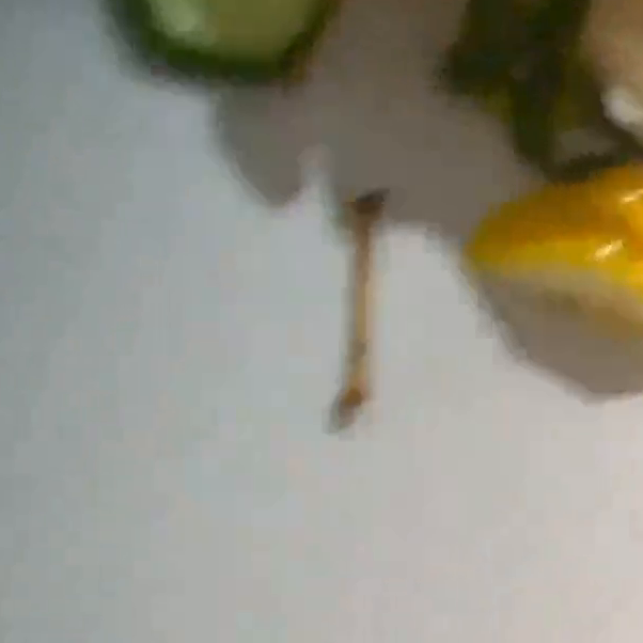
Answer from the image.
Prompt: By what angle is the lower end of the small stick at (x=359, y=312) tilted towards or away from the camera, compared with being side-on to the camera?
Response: towards the camera by 26 deg

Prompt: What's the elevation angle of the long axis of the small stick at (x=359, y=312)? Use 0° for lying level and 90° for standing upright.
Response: 0 deg

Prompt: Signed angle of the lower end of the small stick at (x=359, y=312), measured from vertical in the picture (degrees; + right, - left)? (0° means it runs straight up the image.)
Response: -3

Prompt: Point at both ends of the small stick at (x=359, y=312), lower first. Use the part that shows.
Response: (x=355, y=432) and (x=367, y=190)

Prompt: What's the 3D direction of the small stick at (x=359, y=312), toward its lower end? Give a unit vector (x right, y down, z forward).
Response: [-0.06, 0.90, -0.43]

